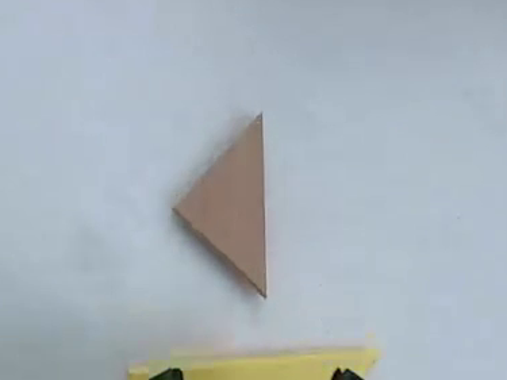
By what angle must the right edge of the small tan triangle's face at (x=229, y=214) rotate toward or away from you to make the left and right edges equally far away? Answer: Turn it 3° toward me
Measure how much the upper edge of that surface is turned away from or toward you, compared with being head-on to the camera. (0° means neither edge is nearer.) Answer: 8° away from me
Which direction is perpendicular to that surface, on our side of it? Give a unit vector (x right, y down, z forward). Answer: (0.09, -0.17, -0.98)
